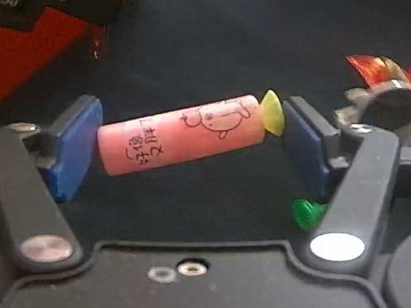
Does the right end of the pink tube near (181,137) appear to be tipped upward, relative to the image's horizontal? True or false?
True
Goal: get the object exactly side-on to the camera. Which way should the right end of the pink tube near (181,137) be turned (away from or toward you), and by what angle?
Turn it 7 degrees toward me
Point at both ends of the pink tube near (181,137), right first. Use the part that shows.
(263,117) and (99,154)
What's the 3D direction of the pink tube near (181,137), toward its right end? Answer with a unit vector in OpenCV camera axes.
x=0.96, y=-0.23, z=0.15
